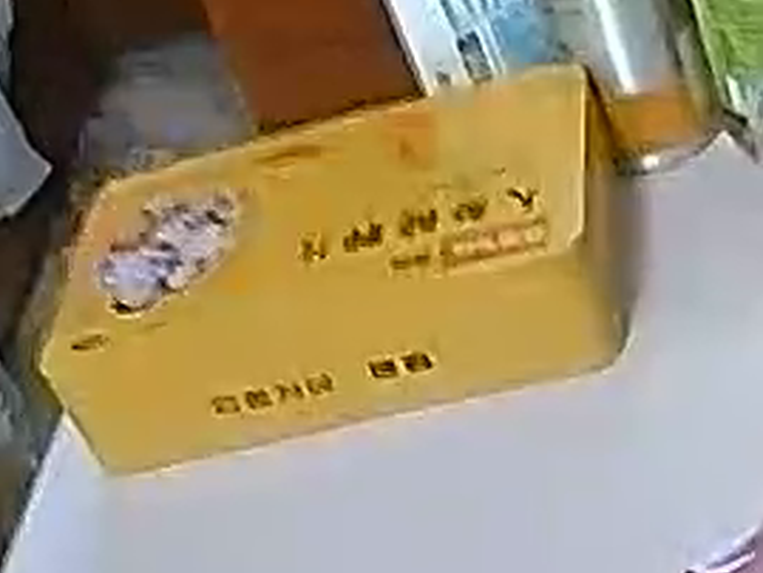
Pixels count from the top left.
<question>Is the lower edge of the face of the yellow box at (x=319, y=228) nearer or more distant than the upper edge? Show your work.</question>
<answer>Normal (right, down, forward): x=-0.34, y=-0.73, z=-0.59
Result: Nearer</answer>
